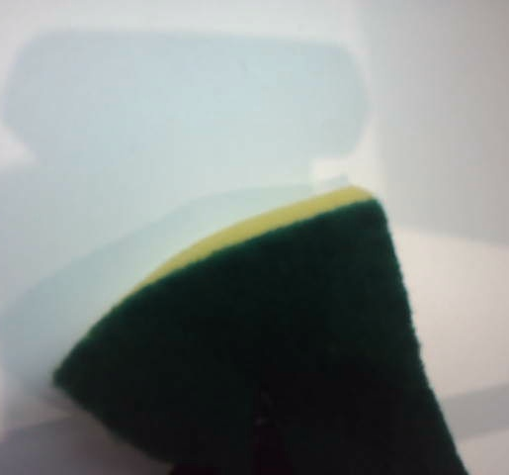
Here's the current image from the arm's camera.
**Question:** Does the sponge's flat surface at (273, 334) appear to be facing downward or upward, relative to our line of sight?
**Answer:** Down

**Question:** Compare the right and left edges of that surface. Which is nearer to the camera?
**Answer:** Left

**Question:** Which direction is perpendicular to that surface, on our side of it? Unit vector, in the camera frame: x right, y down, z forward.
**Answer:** [0.15, 0.13, -0.98]

